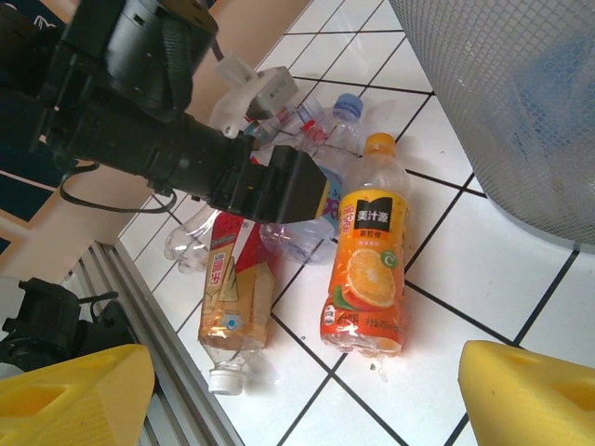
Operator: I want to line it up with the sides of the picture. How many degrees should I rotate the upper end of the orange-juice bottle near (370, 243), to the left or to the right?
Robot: Turn it 6° left
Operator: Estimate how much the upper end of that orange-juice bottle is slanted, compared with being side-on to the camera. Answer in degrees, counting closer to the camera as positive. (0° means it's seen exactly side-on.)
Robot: -31
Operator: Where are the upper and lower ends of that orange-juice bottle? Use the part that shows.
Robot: (381, 133) and (358, 354)
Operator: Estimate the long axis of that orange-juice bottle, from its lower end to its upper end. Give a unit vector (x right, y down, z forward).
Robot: [0.19, -0.85, 0.49]
